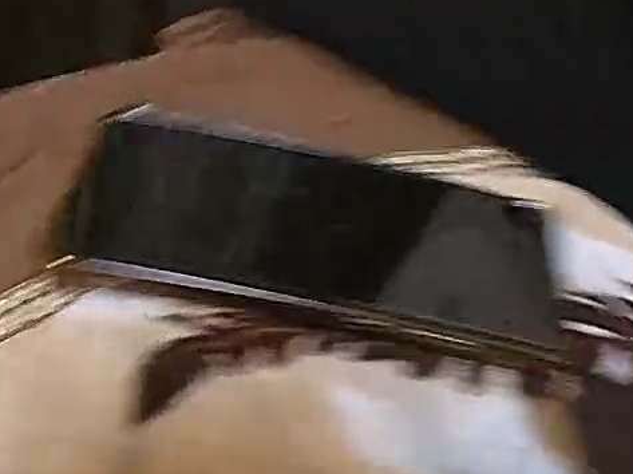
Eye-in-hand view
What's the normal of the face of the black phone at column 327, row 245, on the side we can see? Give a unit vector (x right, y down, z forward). x=0.24, y=-0.73, z=-0.65
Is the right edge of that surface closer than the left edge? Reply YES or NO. NO
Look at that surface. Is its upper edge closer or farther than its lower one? Farther
